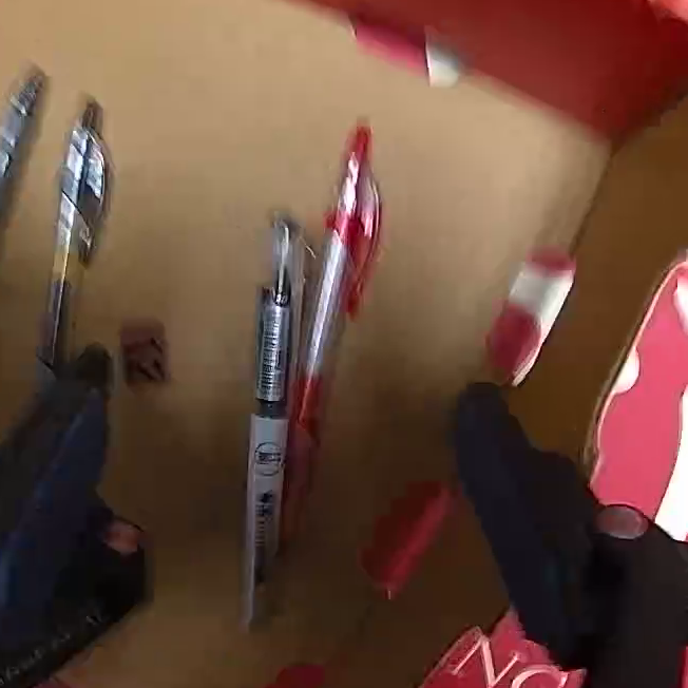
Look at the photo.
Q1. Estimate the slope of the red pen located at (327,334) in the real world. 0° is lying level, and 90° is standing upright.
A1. 1 deg

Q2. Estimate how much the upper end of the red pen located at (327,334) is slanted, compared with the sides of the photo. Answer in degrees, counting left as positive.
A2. -13

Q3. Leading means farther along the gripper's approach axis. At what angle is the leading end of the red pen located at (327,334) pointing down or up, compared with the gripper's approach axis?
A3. 71 deg up

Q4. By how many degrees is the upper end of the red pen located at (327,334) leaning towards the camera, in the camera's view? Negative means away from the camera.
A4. 5

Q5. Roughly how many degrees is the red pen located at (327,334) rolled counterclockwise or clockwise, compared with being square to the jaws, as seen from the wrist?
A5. 13 deg clockwise

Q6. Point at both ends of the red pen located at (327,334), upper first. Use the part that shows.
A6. (371,125) and (277,542)

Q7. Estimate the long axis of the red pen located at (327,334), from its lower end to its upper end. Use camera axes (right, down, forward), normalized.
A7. x=0.22, y=-0.97, z=-0.09

